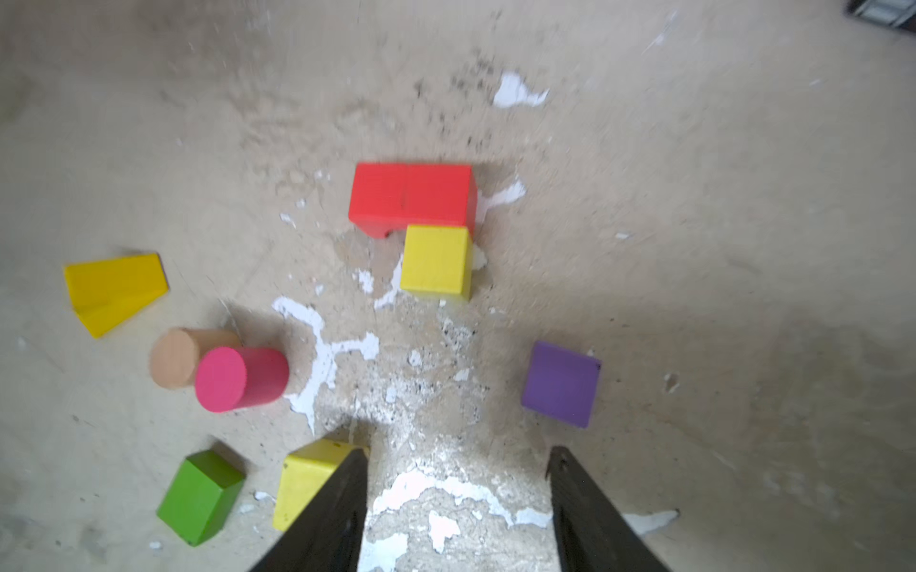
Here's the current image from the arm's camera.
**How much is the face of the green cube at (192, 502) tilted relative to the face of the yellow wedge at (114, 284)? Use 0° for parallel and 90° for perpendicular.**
48 degrees

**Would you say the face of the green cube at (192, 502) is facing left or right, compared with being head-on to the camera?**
left

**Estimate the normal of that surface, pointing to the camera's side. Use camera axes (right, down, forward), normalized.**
[-0.14, -0.17, -0.97]

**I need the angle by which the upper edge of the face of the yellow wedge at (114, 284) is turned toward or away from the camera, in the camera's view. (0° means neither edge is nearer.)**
away by 23 degrees

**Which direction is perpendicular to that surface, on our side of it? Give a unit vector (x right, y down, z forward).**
[0.60, -0.38, -0.70]

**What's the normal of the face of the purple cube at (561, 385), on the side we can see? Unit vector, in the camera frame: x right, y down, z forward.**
[-0.17, -0.17, -0.97]

